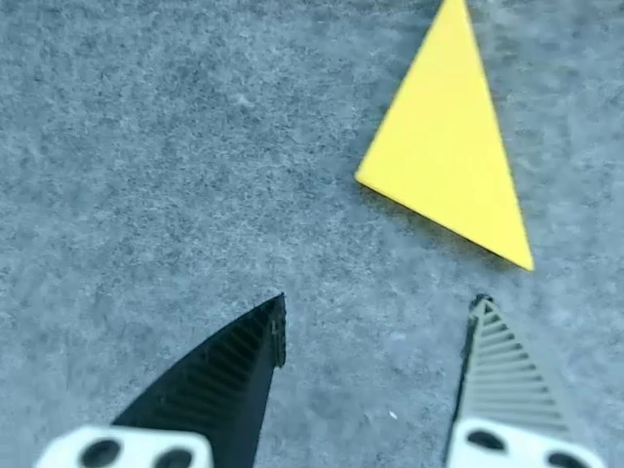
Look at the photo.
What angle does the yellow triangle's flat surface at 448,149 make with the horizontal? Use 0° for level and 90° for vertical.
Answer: 2°
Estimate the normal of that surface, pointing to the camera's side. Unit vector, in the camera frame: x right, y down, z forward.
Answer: [-0.10, 0.23, -0.97]
